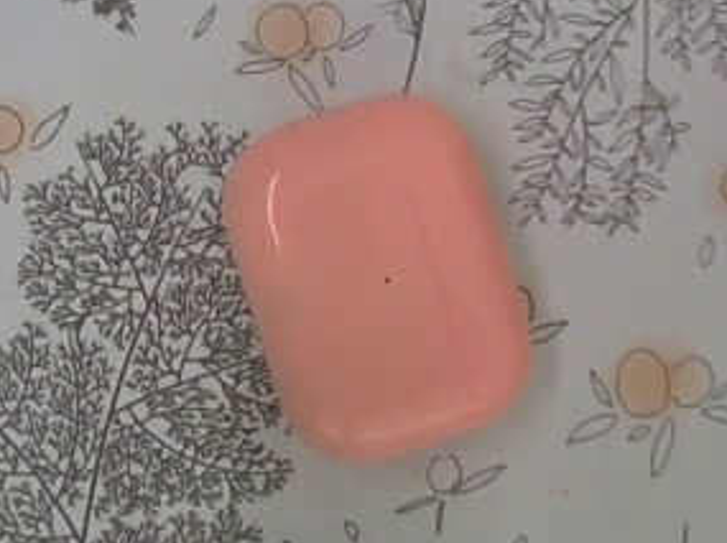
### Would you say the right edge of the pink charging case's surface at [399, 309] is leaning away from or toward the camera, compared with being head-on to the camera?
Away

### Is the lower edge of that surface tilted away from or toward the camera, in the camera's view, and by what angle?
Away by 9 degrees

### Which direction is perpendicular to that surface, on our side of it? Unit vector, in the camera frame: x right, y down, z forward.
(0.11, 0.11, -0.99)

